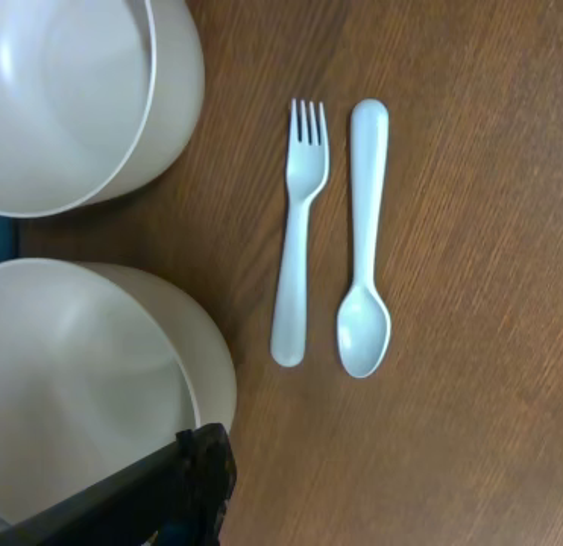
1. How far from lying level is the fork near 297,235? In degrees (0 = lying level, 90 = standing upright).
1 degree
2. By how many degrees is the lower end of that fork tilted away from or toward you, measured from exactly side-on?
9 degrees away from me
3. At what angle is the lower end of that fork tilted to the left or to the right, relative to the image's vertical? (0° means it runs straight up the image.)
6 degrees to the left
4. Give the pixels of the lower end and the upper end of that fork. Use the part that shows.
283,366 and 313,102
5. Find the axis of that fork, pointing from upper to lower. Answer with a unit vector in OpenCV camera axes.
[-0.10, 0.97, 0.21]
